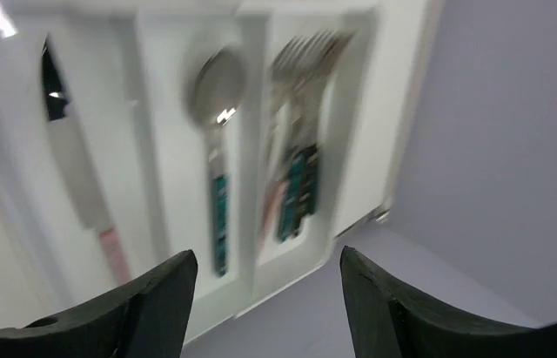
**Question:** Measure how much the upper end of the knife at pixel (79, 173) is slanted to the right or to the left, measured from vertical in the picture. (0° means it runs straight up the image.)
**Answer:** left by 21°

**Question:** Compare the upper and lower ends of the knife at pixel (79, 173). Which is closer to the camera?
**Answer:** upper

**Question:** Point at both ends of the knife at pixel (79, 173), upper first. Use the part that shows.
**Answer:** (29, 41) and (122, 283)

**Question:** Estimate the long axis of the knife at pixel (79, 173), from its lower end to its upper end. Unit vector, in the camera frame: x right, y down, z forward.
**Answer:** x=0.04, y=-0.83, z=-0.55

